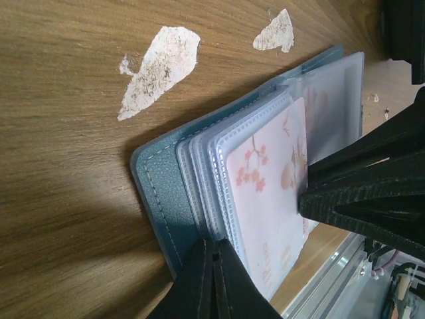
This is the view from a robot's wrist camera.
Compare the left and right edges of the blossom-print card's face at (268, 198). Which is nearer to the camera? left
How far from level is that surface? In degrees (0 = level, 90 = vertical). 1°
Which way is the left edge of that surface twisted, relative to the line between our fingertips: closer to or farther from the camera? closer
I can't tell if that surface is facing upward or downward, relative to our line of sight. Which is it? down
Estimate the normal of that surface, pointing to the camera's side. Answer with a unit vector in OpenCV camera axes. x=0.72, y=0.19, z=-0.66
